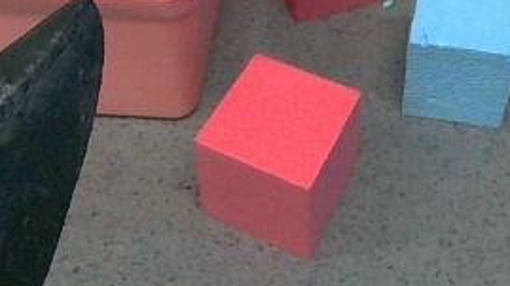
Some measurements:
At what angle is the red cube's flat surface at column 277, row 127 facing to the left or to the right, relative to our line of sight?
left by 1°

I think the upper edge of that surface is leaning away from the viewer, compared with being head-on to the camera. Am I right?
yes

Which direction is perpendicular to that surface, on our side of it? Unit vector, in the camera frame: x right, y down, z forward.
[-0.03, -0.57, -0.82]

